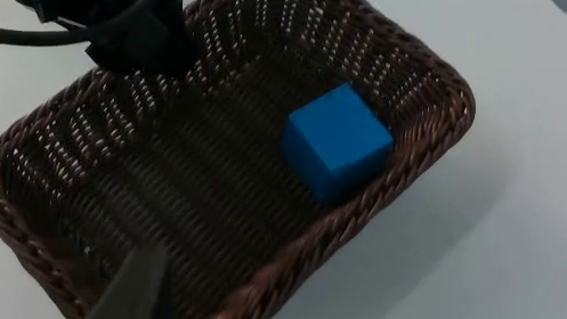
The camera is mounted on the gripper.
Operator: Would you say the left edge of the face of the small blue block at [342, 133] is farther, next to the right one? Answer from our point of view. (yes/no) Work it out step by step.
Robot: Normal (right, down, forward): (0.12, -0.44, -0.89)
Result: No.
